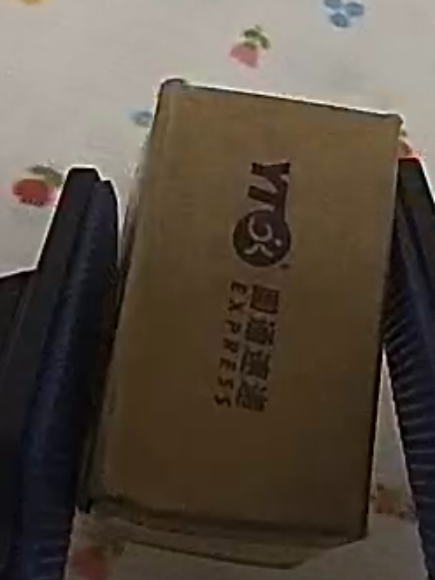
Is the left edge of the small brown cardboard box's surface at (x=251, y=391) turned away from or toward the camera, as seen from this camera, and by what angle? 7° toward
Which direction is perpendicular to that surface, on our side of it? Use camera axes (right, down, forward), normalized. x=0.09, y=-0.23, z=-0.97
